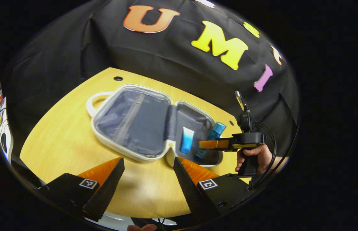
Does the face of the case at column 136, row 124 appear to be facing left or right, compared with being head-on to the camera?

Right.

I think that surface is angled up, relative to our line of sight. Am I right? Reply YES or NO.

YES

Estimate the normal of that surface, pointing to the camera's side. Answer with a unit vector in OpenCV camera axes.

(0.55, -0.61, -0.57)

